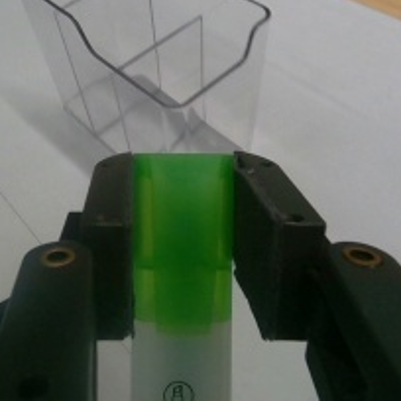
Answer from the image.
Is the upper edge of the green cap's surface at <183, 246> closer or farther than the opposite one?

closer

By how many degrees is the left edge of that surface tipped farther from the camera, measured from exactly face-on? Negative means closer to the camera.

-4

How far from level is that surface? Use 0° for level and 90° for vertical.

35°

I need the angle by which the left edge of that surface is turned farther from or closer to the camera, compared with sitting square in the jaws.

farther from the camera by 2°

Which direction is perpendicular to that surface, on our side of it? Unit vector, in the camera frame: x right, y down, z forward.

[0.11, 0.07, -0.99]

